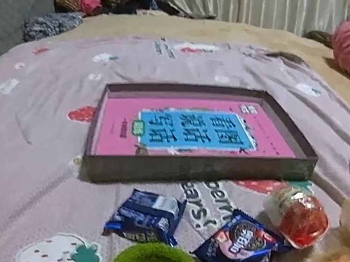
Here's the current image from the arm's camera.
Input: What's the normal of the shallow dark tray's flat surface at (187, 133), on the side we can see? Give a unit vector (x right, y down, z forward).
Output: [0.07, -0.86, -0.51]
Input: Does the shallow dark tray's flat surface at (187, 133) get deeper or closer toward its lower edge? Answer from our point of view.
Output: closer
